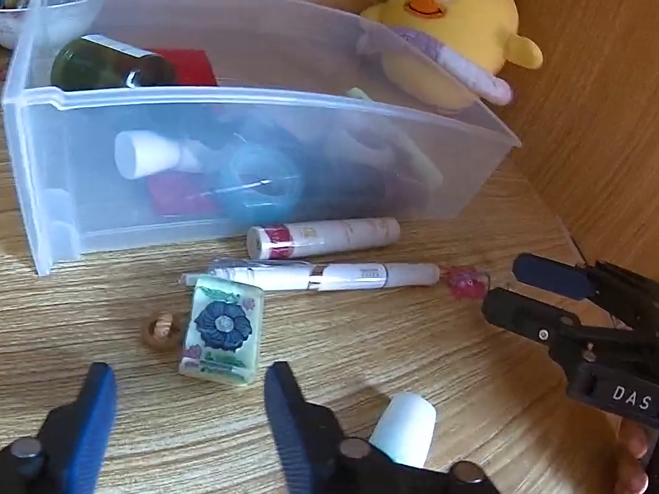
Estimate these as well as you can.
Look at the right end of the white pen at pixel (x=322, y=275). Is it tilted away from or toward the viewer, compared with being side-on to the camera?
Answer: away from the viewer
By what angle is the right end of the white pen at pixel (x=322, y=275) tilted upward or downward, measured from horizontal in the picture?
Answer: downward by 1°
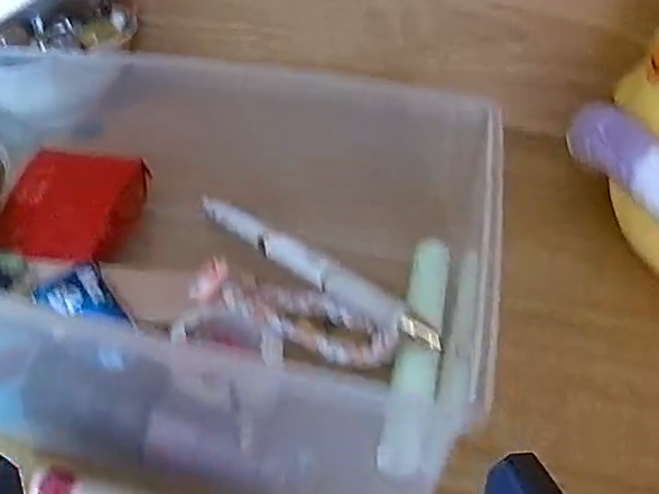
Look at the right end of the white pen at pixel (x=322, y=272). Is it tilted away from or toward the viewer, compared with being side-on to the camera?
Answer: toward the viewer
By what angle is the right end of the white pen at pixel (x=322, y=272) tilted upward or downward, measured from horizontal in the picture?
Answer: downward by 30°
